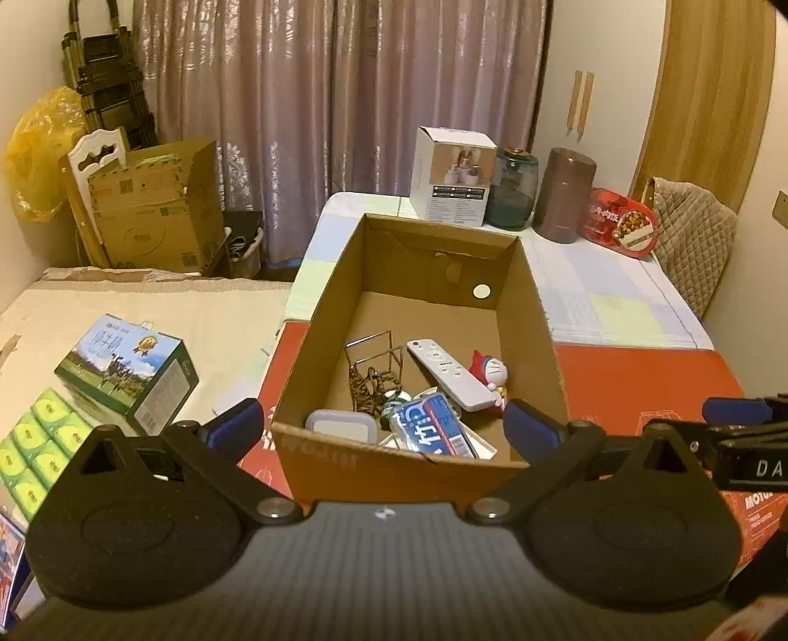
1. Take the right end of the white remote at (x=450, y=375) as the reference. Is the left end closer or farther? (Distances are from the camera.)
Farther
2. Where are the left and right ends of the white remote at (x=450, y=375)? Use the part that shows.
(x=412, y=337) and (x=489, y=412)
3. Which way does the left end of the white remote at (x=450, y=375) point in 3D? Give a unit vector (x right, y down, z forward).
x=-0.40, y=-0.39, z=0.83
